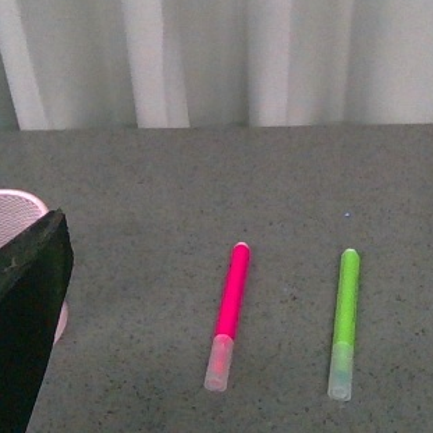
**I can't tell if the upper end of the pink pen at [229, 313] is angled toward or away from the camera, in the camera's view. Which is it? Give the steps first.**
Ends: upper [244, 242]; lower [213, 391]
Axis, lower to upper (right, down, forward): x=0.19, y=-0.68, z=0.70
Result: Away

